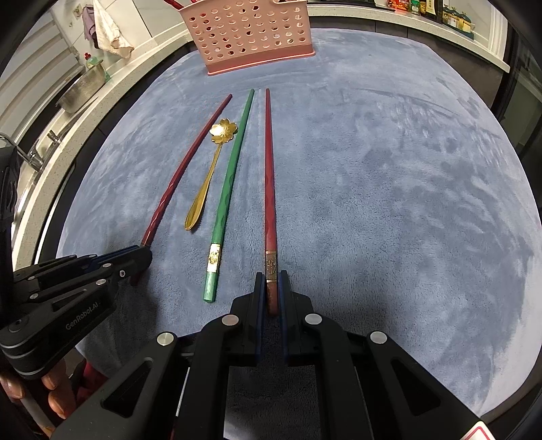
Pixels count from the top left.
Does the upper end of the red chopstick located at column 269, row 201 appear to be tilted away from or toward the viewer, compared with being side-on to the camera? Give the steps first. Ends: upper column 267, row 88; lower column 272, row 315
Axis, lower to upper (right, down, forward): [-0.02, -0.89, 0.46]
Result: Away
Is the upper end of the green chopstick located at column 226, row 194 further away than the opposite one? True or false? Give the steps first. Ends: upper column 253, row 89; lower column 208, row 302
Axis, lower to upper (right, down, forward): [0.07, -0.90, 0.44]
Result: True
